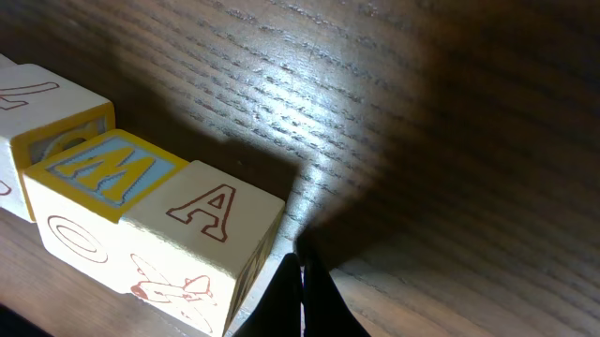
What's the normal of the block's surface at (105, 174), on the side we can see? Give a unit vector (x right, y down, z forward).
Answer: (0.26, -0.75, -0.61)
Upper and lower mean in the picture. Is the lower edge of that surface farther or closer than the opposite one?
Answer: closer
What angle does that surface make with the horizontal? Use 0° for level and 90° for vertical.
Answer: 87 degrees
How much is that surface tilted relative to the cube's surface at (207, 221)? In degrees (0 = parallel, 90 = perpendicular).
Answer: 2 degrees
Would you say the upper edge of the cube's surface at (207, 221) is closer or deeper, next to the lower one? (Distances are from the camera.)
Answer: deeper
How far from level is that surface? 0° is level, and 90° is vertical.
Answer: 89 degrees
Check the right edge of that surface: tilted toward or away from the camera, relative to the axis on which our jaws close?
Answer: away from the camera
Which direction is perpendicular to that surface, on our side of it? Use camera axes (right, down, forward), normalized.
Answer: (0.27, -0.77, -0.58)
